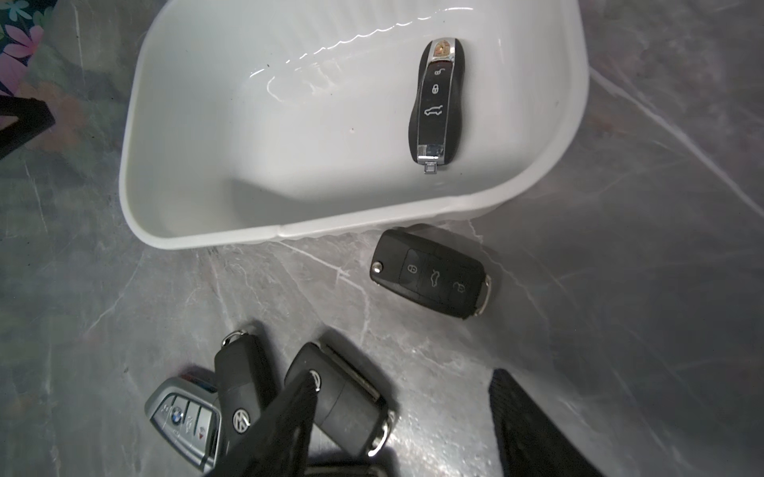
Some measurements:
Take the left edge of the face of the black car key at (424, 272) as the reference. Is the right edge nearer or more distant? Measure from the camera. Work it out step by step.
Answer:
Normal (right, down, forward): [-0.32, -0.15, -0.94]
Result: nearer
